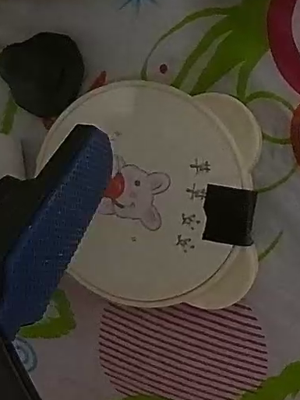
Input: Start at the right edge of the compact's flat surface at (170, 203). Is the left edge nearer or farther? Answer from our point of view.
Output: Farther.
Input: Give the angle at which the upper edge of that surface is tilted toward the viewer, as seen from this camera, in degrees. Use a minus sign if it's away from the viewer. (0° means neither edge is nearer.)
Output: 3
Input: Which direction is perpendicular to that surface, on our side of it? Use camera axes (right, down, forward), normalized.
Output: x=-0.34, y=0.04, z=-0.94
